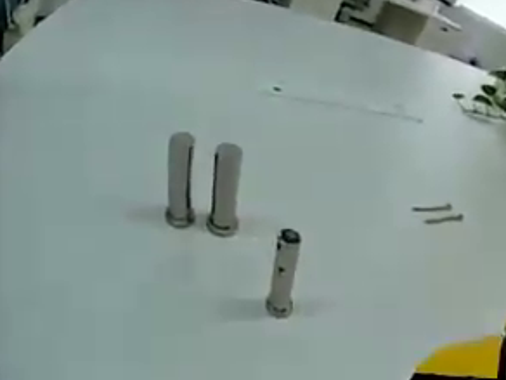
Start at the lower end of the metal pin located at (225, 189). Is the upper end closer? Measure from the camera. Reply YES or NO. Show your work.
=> Ends: upper (230, 143); lower (223, 235)
Axis, lower to upper (right, down, forward): [0.12, -0.81, -0.58]
Result: YES
